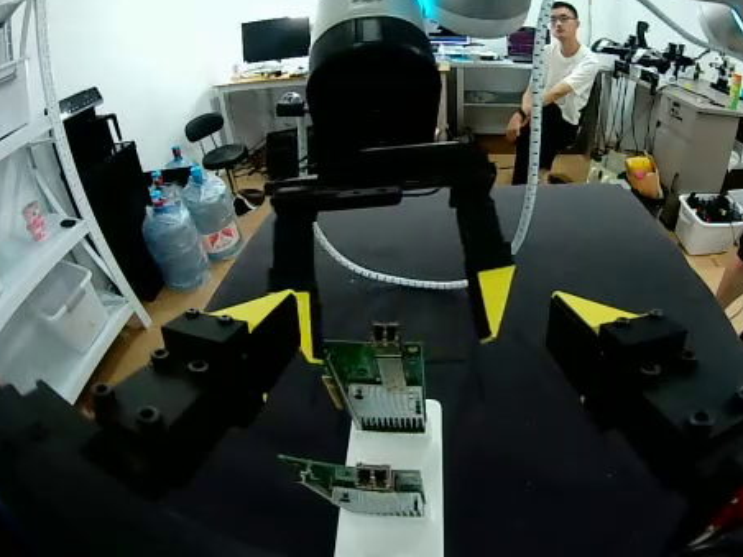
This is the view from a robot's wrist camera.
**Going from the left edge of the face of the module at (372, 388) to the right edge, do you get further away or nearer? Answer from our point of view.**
nearer

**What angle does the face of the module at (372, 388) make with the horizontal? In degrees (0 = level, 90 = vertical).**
85°

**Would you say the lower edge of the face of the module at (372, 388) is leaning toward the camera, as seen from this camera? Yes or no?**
no

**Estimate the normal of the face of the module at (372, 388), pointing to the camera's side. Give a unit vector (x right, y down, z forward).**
[-0.12, 0.62, -0.78]

